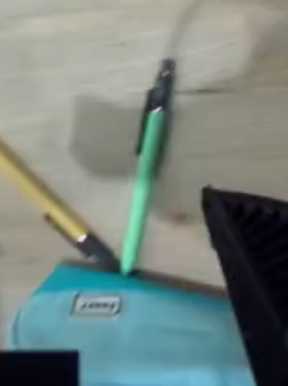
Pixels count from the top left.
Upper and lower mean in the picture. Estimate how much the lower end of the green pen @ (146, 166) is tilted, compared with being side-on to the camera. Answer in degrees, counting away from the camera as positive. 11
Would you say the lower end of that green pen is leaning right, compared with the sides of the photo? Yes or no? no
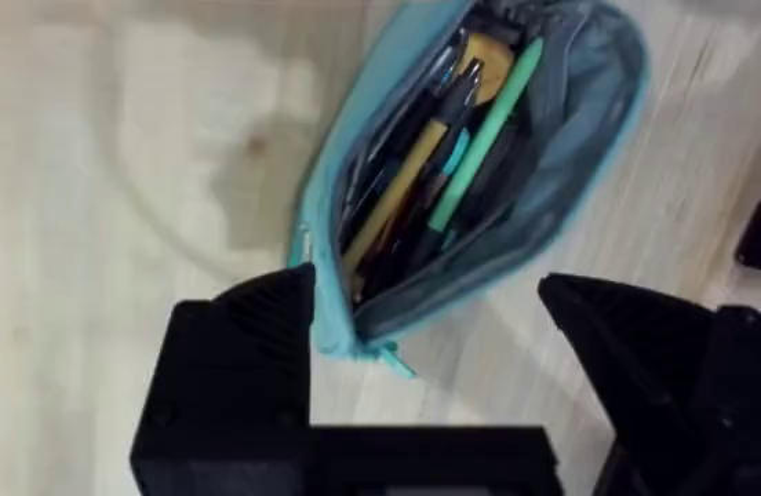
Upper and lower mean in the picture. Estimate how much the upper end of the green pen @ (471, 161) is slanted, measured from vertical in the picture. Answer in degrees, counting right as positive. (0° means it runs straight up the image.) 29
